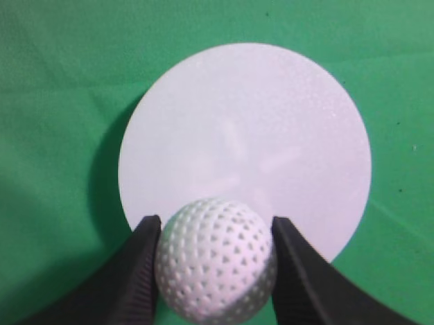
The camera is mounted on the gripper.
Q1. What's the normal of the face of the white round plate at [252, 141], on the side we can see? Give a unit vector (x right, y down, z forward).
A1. x=0.06, y=0.11, z=-0.99

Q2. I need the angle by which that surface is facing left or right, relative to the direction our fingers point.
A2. 3 deg right

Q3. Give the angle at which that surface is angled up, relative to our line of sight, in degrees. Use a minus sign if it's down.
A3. -3

